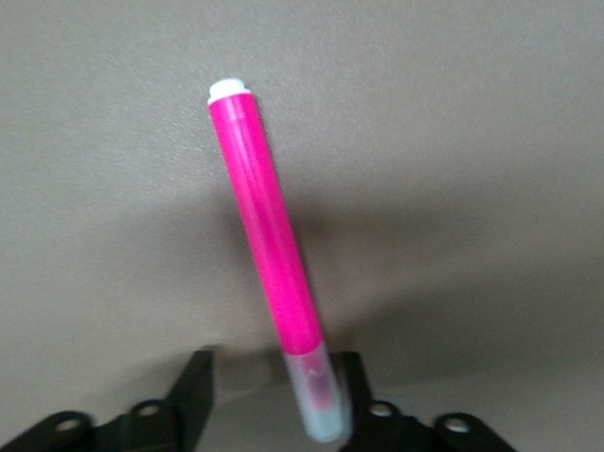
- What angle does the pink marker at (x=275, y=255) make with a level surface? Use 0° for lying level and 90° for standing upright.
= 0 degrees
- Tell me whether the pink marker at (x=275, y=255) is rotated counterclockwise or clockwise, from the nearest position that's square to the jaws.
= CCW
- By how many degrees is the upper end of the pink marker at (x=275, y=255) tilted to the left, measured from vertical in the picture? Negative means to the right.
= 17
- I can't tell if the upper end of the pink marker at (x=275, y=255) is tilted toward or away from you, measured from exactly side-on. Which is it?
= Toward
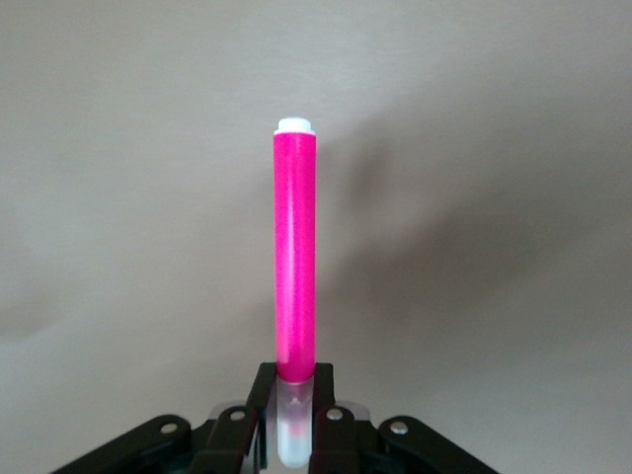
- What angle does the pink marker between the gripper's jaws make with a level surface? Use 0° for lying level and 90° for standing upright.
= 9 degrees
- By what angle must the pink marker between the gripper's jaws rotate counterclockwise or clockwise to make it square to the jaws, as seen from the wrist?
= Turn it 1 degree CCW
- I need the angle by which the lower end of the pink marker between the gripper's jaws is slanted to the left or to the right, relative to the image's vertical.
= 0 degrees
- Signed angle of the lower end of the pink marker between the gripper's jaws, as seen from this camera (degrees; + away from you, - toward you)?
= 14
